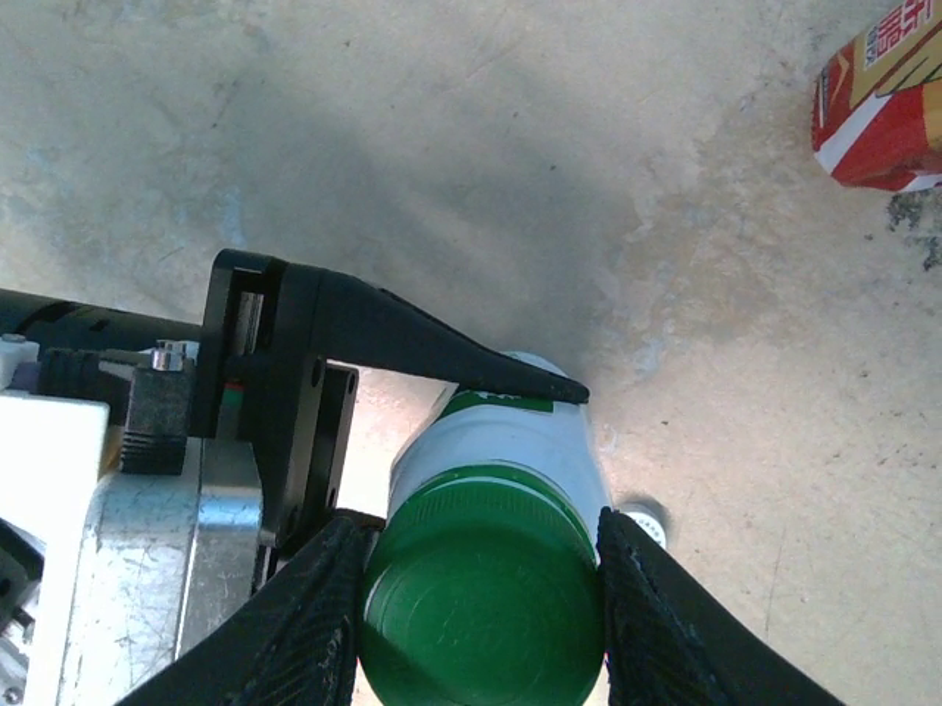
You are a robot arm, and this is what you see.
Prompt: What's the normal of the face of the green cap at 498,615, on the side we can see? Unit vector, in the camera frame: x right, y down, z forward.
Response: [0.02, 0.05, -1.00]

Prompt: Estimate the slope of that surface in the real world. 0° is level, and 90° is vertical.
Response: 8 degrees

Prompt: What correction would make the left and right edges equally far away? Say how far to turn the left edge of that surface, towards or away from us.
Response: Turn it away from us by 4 degrees

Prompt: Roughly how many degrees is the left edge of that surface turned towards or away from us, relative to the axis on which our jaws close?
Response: Towards us by 2 degrees

